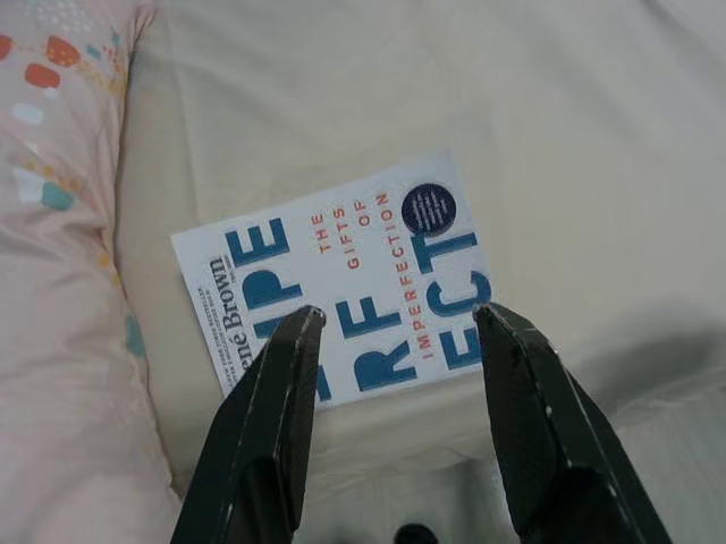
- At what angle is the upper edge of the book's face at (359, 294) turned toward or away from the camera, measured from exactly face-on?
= toward by 3 degrees
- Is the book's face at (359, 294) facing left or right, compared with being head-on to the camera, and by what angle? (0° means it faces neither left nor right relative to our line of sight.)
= left by 7 degrees
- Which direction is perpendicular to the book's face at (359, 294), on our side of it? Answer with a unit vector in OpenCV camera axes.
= [-0.11, 0.01, -0.99]
